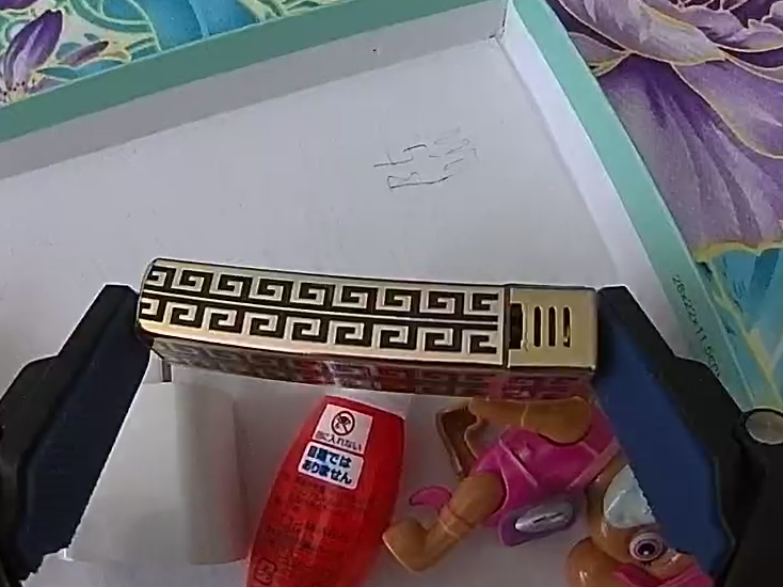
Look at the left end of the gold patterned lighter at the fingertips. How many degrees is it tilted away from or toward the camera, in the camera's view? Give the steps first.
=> Ends: left (138, 304); right (597, 348)
Axis, right to left (right, down, forward): (-1.00, -0.09, 0.03)
Result: Away by 4°.
